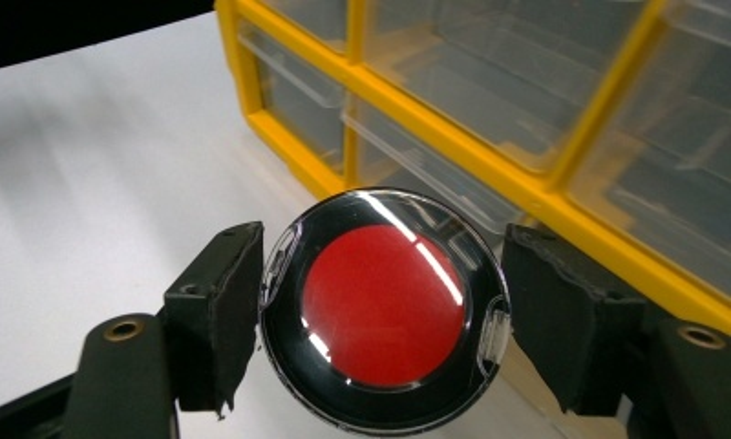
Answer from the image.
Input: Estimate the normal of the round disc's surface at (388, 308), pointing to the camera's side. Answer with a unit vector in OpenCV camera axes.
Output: x=-0.02, y=-0.34, z=-0.94
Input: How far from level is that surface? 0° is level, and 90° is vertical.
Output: 20 deg
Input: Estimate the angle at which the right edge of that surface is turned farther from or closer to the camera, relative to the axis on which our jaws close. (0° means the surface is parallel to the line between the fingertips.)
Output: 4 deg closer
